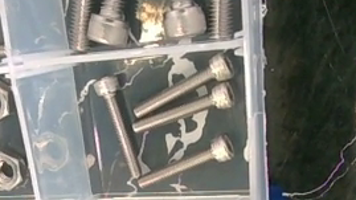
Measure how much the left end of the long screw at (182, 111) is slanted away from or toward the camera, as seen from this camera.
away by 19 degrees
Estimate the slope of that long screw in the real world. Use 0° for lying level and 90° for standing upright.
3 degrees
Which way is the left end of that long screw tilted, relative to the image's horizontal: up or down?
down
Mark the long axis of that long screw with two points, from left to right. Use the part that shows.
(134, 129) and (232, 93)
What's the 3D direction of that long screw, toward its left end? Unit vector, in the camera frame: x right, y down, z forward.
(-0.89, 0.32, 0.32)
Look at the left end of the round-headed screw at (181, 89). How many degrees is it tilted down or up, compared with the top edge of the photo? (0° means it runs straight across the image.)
down by 28 degrees
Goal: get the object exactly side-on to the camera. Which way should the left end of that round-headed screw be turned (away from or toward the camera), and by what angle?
turn it toward the camera by 17 degrees
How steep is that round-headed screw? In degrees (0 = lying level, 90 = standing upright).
2 degrees
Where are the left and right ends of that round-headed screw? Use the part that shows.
(134, 114) and (231, 63)
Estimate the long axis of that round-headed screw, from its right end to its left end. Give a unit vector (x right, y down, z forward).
(-0.85, 0.43, 0.30)
